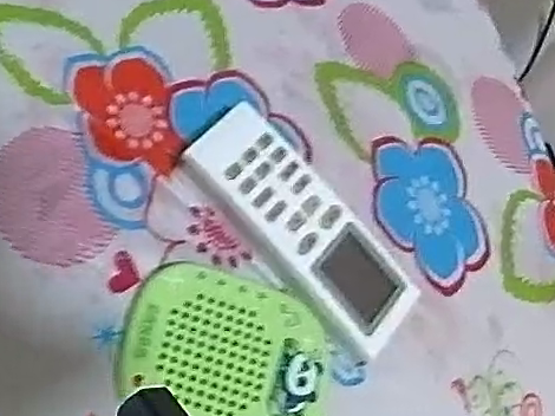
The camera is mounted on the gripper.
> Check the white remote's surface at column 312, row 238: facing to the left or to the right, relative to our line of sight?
Right
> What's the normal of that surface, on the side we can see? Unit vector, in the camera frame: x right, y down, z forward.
x=0.41, y=-0.42, z=-0.81
